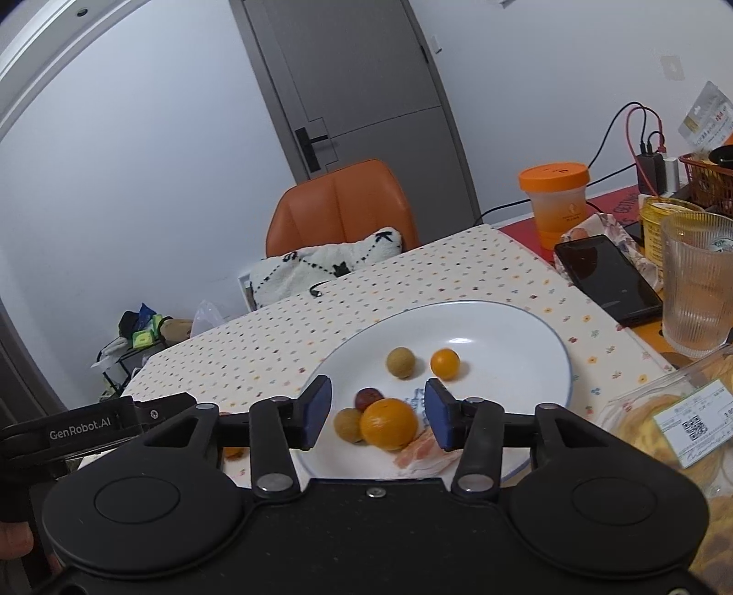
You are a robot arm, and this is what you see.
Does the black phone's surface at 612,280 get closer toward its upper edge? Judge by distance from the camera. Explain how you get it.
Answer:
Normal (right, down, forward): [-0.35, -0.81, -0.47]
Result: No.
